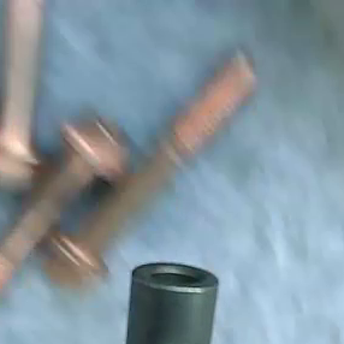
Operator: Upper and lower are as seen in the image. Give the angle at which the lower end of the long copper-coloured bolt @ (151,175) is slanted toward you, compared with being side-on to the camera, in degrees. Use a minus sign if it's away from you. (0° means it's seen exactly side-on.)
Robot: 0
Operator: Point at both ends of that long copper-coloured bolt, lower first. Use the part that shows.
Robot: (56,280) and (252,63)
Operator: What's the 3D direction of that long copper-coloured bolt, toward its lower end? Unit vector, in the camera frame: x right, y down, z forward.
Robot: (-0.68, 0.73, -0.03)
